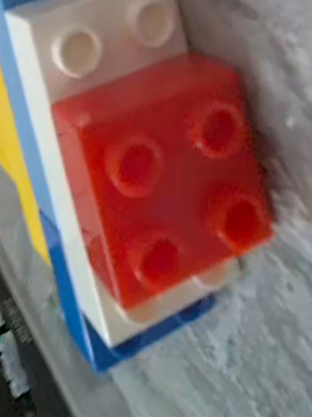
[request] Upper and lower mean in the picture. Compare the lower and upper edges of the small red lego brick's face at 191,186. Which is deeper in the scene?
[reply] lower
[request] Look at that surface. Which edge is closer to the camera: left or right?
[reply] left
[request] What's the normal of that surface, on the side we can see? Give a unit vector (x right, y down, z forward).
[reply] x=0.41, y=0.23, z=-0.88
